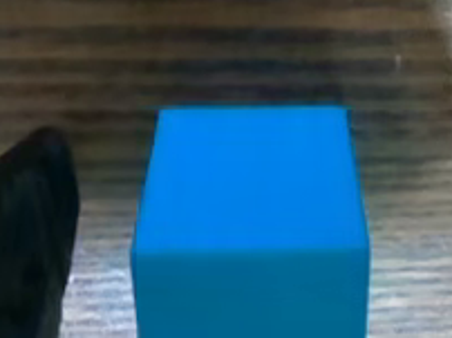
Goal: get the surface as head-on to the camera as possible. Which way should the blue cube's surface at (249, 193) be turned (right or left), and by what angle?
Turn it right by 3 degrees
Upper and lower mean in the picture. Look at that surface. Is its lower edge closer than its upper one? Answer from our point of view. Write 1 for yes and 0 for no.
1
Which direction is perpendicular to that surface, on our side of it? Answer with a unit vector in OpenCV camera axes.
(-0.05, -0.73, -0.68)
